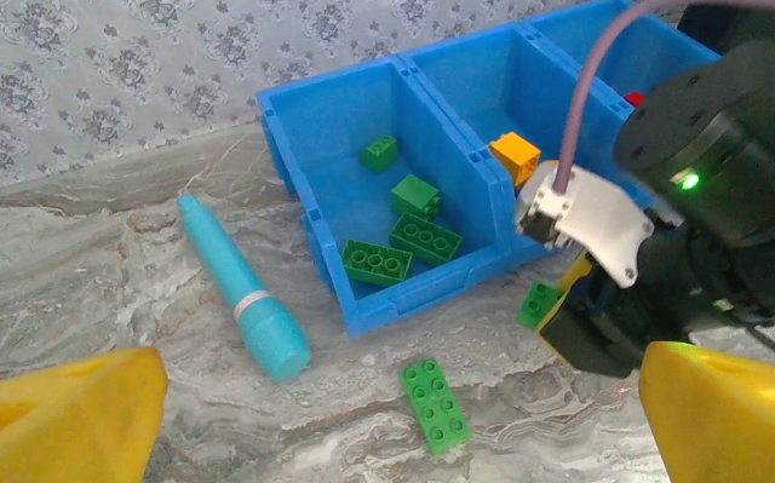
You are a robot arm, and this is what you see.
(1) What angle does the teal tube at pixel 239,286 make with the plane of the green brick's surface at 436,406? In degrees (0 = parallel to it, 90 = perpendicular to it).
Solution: 5 deg
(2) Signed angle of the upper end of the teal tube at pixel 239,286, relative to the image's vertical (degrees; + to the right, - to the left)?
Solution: -33
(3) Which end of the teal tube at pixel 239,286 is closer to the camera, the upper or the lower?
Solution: lower
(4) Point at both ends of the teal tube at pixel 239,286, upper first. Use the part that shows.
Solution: 182,197 and 296,374
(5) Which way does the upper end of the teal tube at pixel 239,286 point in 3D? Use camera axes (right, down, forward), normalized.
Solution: x=-0.60, y=-0.59, z=0.54
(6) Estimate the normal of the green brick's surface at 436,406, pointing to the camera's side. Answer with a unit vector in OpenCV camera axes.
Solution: x=-0.04, y=-0.58, z=-0.82
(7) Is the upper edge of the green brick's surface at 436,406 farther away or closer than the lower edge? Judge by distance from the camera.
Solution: farther away
